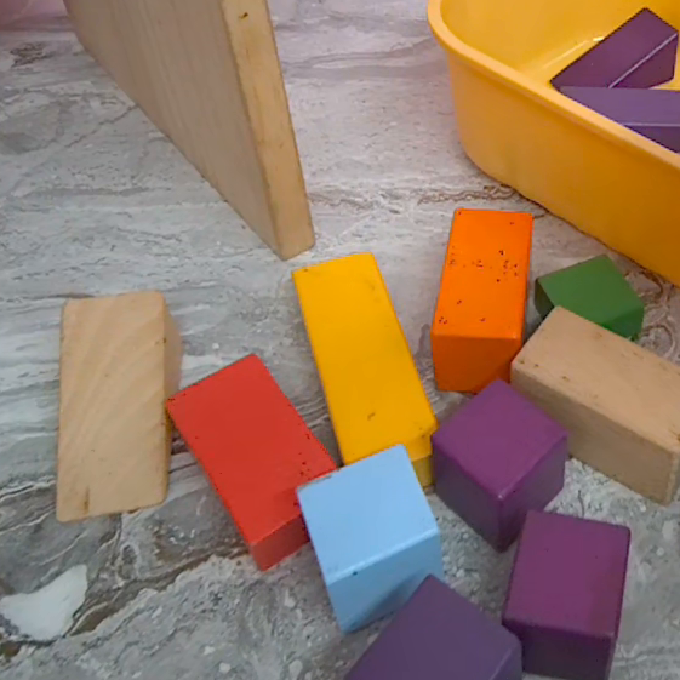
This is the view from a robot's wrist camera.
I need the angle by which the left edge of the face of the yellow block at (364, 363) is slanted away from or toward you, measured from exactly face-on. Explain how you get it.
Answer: Normal (right, down, forward): x=-0.14, y=-0.66, z=-0.74
Result: 9 degrees away from me
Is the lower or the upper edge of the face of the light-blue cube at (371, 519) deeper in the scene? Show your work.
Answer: Normal (right, down, forward): x=-0.12, y=-0.66, z=-0.74
Result: the upper edge
